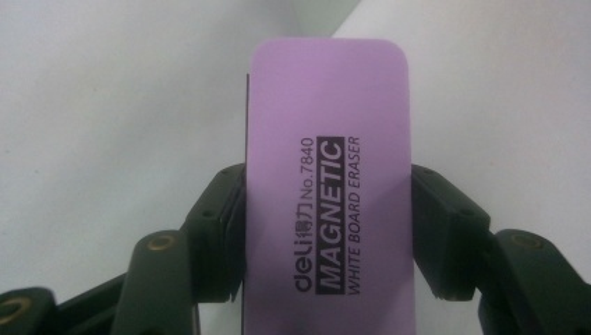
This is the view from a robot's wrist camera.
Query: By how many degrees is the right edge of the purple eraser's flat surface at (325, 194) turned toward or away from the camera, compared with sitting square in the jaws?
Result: away by 2°
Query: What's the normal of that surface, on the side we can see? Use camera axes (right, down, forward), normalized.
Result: [0.03, -0.11, -0.99]
